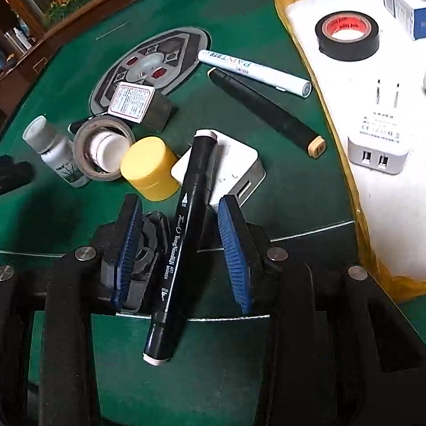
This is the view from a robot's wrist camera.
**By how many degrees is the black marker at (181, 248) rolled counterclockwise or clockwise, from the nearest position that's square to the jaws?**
17 degrees clockwise

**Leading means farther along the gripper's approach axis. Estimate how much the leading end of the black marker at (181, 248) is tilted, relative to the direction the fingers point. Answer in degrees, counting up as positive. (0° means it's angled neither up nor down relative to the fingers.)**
50

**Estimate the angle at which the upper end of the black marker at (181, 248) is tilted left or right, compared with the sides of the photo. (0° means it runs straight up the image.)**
14 degrees right

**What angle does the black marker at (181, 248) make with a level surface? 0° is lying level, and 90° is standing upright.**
10 degrees

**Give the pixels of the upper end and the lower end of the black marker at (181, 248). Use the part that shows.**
(208, 129) and (150, 364)

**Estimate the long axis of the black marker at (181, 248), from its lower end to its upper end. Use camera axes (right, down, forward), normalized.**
x=0.20, y=-0.96, z=0.18

